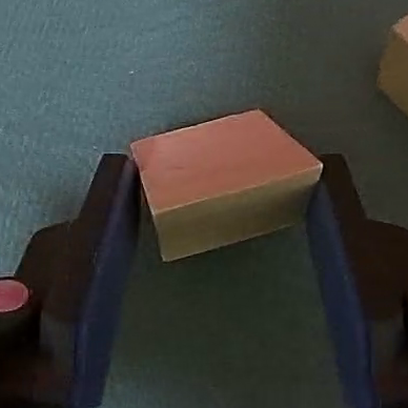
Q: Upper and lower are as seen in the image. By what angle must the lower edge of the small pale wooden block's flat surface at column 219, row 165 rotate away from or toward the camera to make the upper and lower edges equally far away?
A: Turn it 57 degrees away from the camera
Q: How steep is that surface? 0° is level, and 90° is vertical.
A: 31 degrees
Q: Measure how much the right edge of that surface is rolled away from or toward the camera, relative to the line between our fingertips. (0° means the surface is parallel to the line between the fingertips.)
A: 5 degrees toward
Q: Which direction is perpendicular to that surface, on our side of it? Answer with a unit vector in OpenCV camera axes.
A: x=-0.10, y=-0.80, z=-0.59
